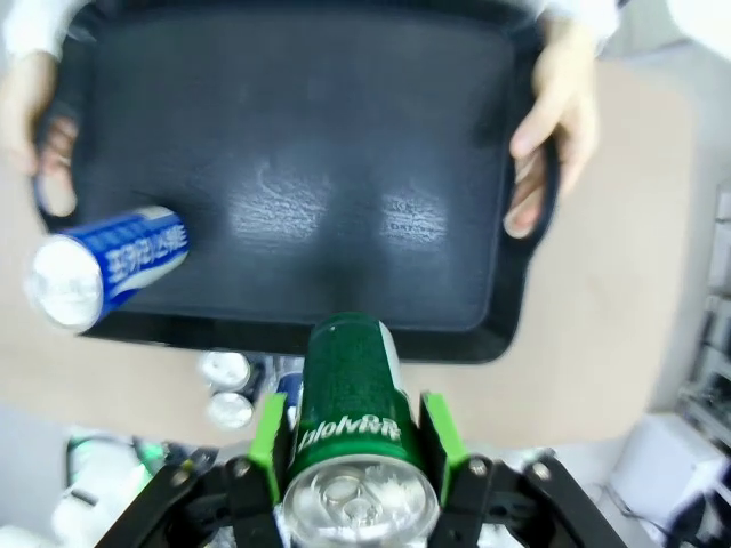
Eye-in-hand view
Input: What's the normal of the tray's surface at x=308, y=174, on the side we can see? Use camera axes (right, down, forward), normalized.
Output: [0.05, 0.23, -0.97]
